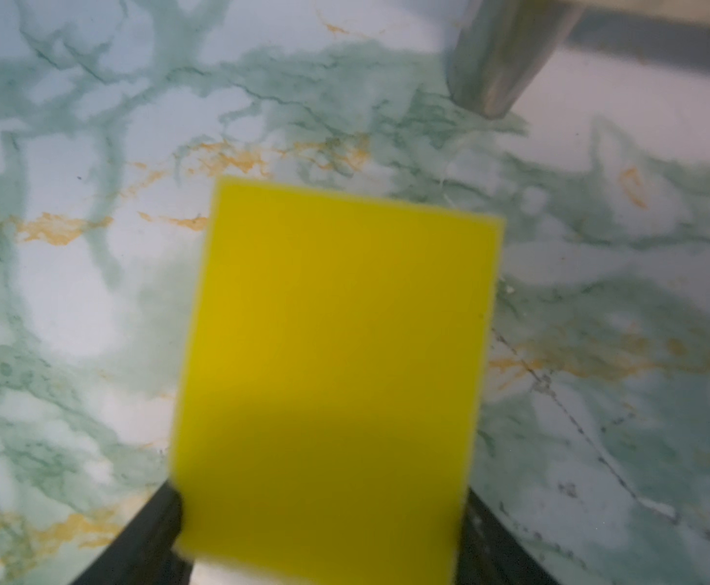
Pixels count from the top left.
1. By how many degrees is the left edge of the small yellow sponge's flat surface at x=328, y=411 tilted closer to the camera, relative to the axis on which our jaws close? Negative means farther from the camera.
-6
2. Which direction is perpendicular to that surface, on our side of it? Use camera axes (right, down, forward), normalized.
x=0.04, y=-0.04, z=-1.00
